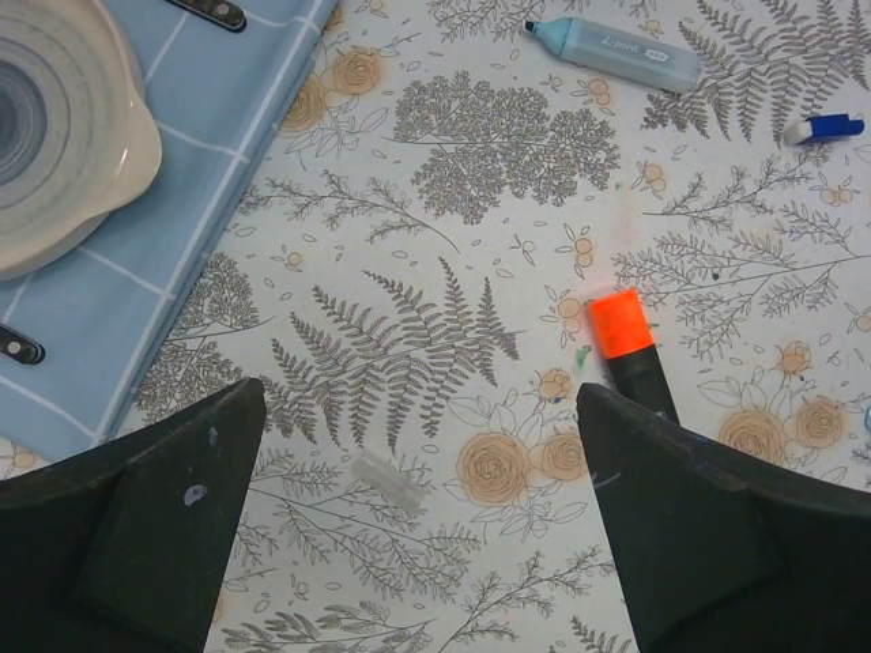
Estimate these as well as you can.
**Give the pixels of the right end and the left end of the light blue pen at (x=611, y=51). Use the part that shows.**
(x=701, y=79) and (x=525, y=24)

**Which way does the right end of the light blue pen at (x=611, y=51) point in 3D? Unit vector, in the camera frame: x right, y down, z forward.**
x=0.96, y=0.30, z=0.01

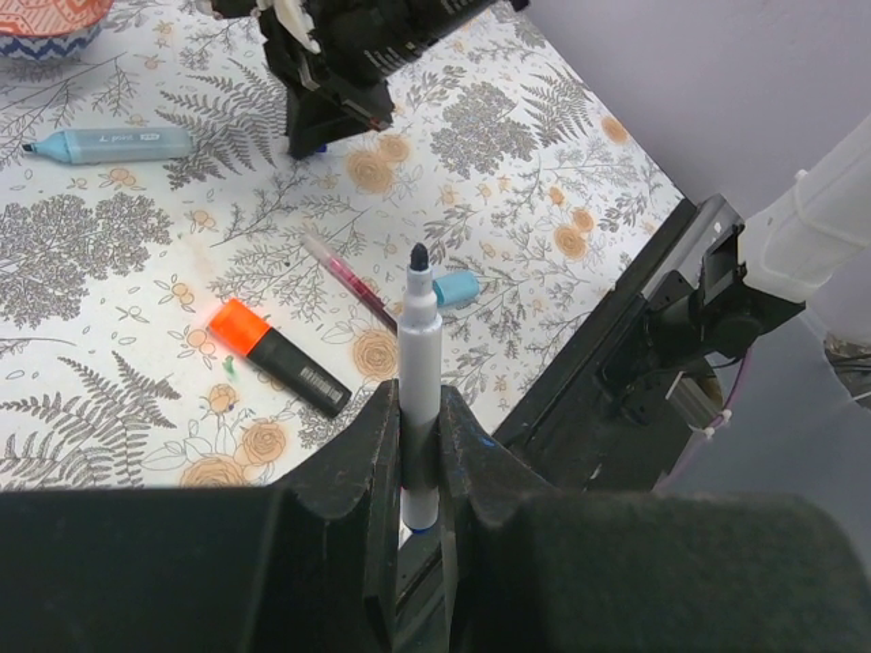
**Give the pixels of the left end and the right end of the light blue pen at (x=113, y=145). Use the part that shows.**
(x=23, y=148) and (x=192, y=142)

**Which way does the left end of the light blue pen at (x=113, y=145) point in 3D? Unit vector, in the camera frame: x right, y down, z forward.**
x=-0.81, y=0.21, z=-0.54

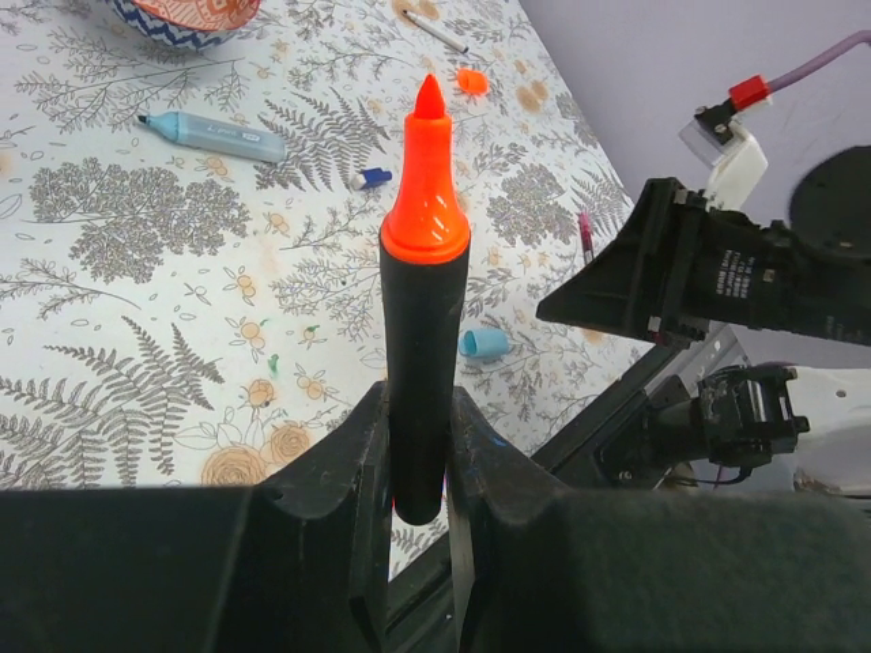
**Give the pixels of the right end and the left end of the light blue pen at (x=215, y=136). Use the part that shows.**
(x=285, y=153) and (x=137, y=118)

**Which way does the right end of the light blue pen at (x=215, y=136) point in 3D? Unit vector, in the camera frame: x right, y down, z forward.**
x=0.81, y=0.05, z=0.59

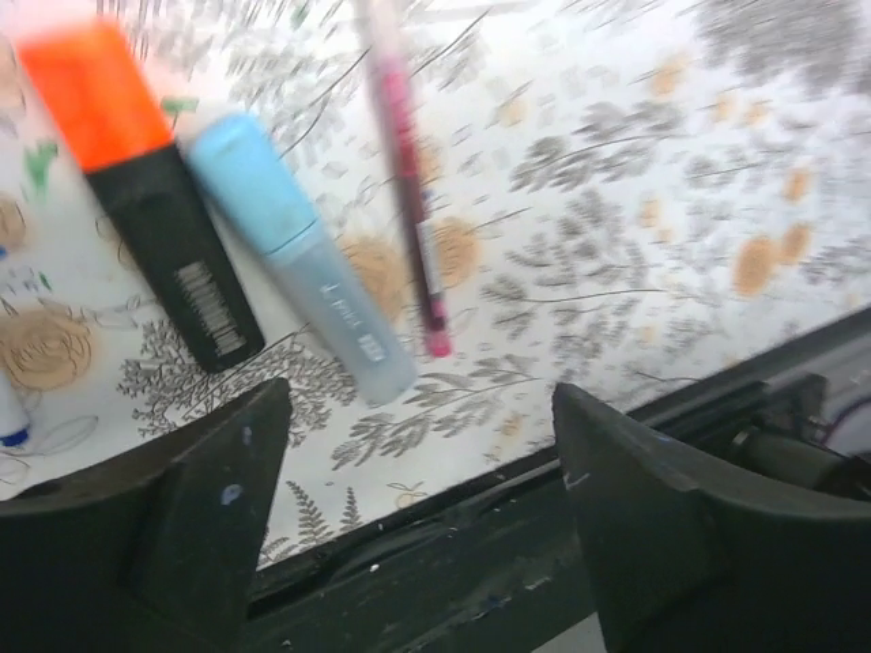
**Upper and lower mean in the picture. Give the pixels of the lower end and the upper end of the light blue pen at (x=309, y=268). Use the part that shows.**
(x=398, y=395) and (x=209, y=126)

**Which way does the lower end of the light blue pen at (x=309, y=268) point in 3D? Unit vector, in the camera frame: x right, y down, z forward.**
x=0.42, y=0.72, z=0.56

